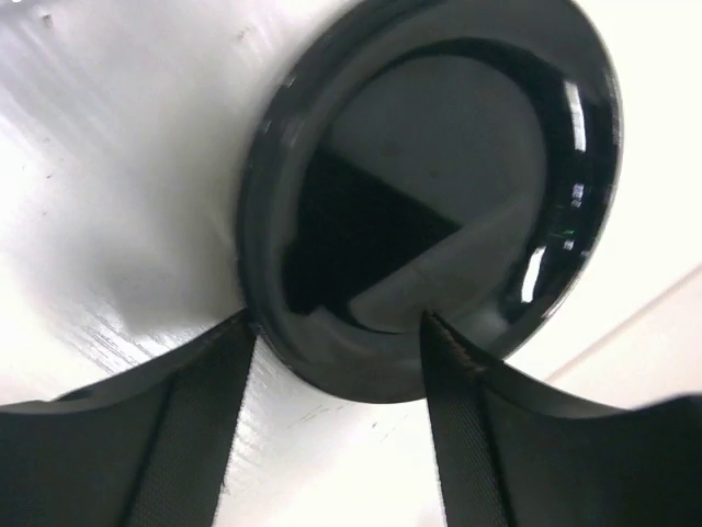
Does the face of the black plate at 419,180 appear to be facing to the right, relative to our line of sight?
yes
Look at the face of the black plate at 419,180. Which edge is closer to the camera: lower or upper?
upper
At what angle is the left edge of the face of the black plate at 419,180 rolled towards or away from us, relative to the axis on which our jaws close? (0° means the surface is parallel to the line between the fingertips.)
24° towards
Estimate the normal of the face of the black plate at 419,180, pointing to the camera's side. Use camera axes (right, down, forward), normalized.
[0.39, 0.41, -0.82]
